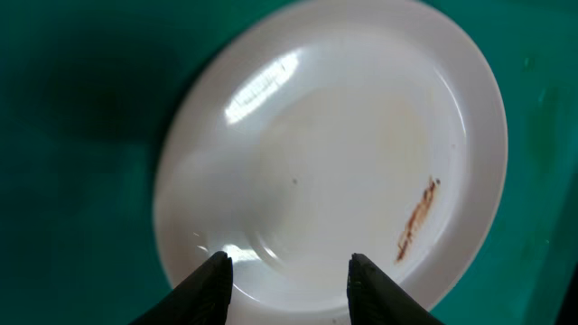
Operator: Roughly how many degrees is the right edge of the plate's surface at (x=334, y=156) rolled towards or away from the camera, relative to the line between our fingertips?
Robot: 18 degrees away
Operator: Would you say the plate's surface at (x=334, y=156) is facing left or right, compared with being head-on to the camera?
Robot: right
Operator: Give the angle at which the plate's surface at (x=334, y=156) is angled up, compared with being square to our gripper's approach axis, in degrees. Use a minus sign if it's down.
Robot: 10
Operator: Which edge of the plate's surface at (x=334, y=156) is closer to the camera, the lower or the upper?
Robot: upper
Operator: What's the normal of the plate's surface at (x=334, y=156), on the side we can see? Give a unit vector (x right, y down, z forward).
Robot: x=0.31, y=0.26, z=-0.92
